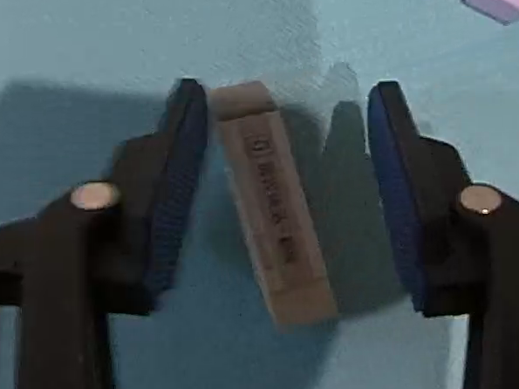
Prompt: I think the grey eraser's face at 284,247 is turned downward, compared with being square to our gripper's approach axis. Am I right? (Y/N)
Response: N

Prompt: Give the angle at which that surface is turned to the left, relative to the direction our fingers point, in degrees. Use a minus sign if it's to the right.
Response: -10

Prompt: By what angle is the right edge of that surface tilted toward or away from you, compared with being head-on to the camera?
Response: Away by 7 deg

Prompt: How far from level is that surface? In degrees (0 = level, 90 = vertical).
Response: 6 deg

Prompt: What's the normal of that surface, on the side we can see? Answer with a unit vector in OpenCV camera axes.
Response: [0.08, -0.04, -1.00]

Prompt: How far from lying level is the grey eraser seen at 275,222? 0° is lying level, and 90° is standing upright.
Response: 1 deg

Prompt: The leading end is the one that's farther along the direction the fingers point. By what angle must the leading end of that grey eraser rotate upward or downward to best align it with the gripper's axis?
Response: Turn it down by 48 deg

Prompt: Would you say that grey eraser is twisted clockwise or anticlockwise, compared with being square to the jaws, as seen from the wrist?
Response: Anticlockwise

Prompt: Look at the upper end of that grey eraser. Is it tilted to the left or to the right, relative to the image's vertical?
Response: Left

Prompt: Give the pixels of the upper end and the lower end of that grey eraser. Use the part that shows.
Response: 245,115 and 309,327

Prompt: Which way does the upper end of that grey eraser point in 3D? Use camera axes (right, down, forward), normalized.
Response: [-0.26, -0.96, 0.04]

